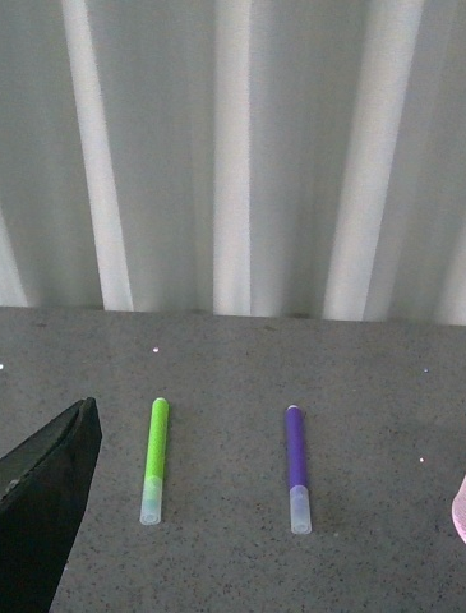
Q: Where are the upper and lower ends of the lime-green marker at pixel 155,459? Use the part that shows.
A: 160,397 and 150,524
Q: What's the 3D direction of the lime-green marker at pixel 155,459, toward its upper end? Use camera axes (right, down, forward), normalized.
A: x=-0.06, y=-0.54, z=0.84
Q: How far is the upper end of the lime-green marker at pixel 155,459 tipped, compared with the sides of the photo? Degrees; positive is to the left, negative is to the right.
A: -5
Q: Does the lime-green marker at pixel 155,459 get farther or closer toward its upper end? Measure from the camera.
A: Farther.
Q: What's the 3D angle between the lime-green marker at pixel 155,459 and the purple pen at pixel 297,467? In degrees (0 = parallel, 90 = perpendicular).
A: 6°.
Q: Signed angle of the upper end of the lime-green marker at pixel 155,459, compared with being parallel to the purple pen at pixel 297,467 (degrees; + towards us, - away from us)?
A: 0
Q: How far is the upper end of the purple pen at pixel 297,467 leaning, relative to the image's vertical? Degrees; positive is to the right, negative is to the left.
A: -5
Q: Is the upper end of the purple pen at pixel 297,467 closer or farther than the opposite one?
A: Farther.
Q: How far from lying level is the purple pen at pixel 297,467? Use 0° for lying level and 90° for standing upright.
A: 0°.
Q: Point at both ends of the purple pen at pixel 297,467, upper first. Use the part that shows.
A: 292,405 and 302,533
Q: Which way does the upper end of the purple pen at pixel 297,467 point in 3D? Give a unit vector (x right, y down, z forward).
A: x=0.04, y=-0.51, z=0.86
